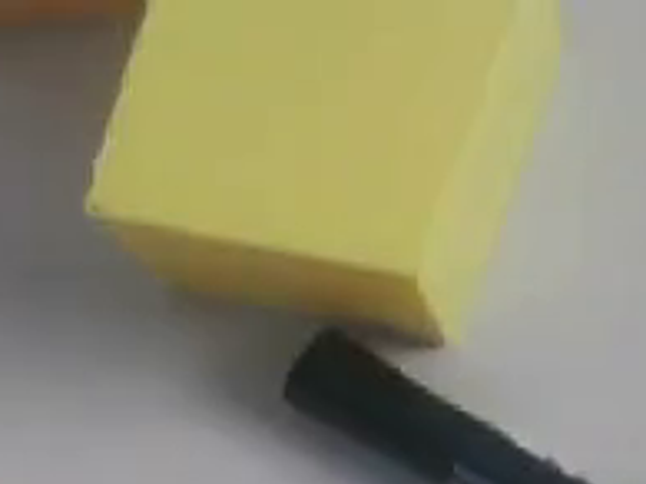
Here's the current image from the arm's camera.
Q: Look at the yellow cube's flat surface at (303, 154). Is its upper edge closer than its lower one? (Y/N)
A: N
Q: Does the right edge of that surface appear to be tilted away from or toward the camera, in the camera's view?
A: toward
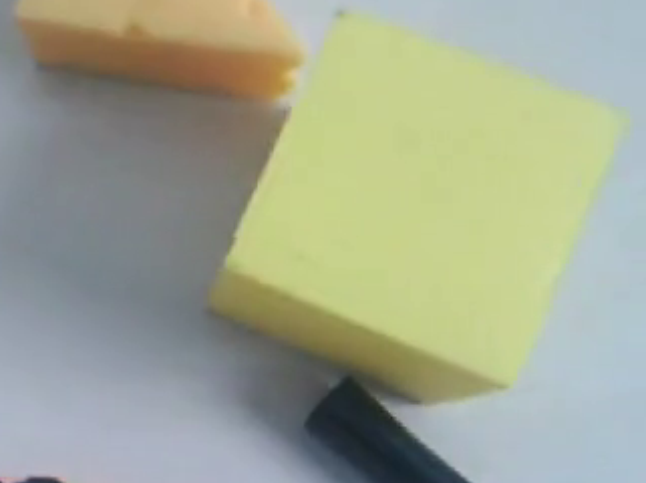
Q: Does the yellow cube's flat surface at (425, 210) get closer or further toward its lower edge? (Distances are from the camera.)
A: closer
